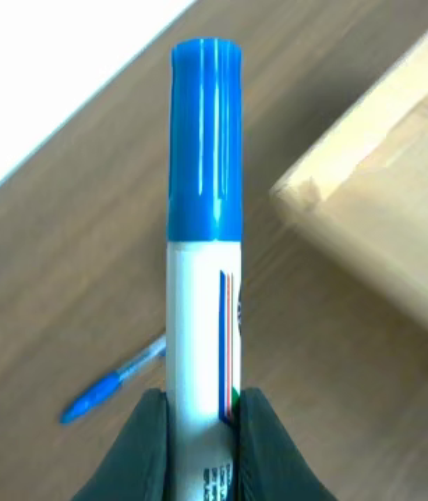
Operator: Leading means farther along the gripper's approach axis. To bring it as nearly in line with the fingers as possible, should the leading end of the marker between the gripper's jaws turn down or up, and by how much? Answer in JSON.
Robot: {"turn": "down", "degrees": 63}
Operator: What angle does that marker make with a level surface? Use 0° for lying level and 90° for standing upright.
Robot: 16°.
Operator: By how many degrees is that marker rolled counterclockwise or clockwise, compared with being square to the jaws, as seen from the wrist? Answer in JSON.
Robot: {"direction": "none", "degrees": 0}
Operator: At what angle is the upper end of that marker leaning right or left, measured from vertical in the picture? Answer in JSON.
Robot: {"direction": "none", "degrees": 0}
